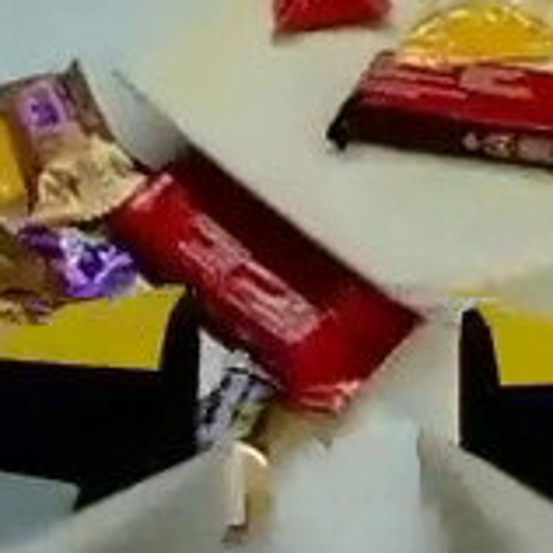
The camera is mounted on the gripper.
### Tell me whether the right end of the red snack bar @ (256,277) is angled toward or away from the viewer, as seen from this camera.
Toward the viewer

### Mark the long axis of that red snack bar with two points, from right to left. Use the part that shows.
(370,378) and (148,170)

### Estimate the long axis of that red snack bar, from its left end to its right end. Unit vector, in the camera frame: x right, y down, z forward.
[0.62, 0.58, -0.52]

